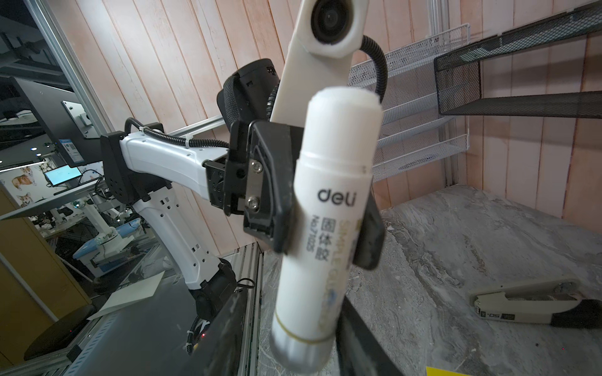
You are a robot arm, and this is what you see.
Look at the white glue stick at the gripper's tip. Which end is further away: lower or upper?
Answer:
Lower.
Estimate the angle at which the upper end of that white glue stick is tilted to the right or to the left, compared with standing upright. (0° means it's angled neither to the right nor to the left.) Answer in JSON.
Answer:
{"direction": "right", "degrees": 26}
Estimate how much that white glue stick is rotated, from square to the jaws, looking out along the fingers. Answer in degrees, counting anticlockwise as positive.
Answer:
-8
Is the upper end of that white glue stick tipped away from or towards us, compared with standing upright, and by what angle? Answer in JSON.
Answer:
{"direction": "away", "degrees": 4}
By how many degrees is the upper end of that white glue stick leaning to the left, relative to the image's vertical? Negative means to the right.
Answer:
-10
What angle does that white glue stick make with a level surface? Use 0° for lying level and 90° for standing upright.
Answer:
64°.
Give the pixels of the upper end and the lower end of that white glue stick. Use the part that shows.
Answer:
(348, 87) and (297, 373)
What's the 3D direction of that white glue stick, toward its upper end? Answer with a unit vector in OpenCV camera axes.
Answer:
x=0.15, y=-0.96, z=-0.24
